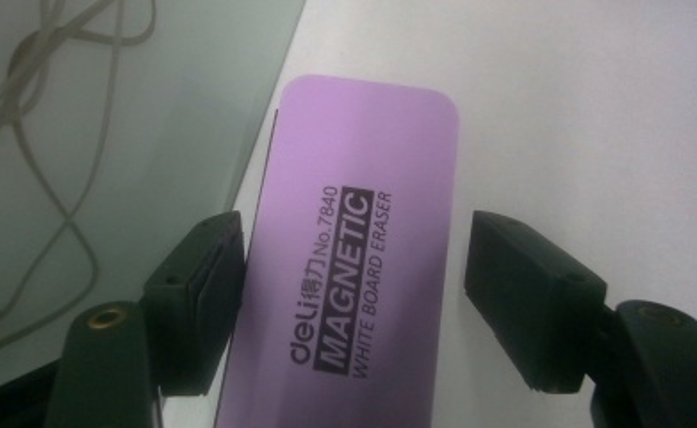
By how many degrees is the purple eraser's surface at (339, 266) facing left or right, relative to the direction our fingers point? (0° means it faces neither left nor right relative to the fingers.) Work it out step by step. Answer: Normal (right, down, forward): x=0.08, y=-0.20, z=-0.98
Fingers: x=-0.07, y=-0.30, z=0.95
Result: 1° right
